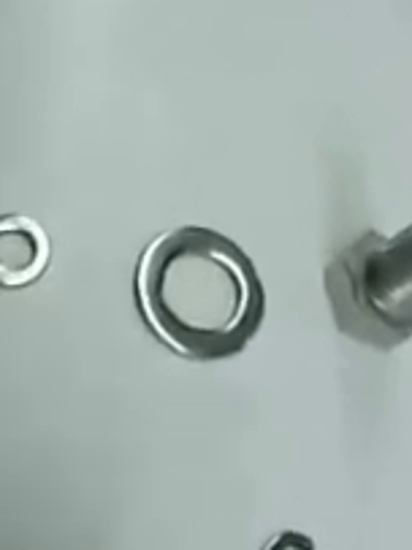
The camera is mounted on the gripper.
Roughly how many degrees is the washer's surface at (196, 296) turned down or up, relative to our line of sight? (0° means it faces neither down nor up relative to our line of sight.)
22° up
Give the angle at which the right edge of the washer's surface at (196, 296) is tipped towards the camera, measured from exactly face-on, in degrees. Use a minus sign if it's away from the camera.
-22
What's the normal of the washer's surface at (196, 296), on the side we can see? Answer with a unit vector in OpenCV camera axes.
(0.36, -0.39, -0.85)
